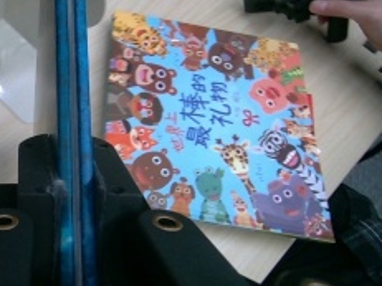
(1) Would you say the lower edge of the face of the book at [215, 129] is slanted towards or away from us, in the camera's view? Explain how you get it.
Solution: Normal (right, down, forward): (0.45, -0.38, -0.81)
Result: Towards us
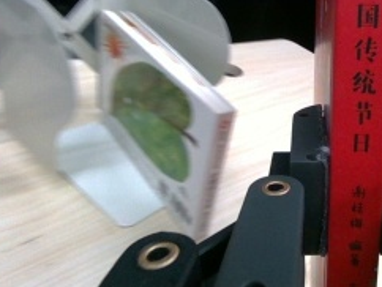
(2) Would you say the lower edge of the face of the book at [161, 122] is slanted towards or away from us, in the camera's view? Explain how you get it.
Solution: Normal (right, down, forward): (-0.84, 0.27, -0.47)
Result: Away from us
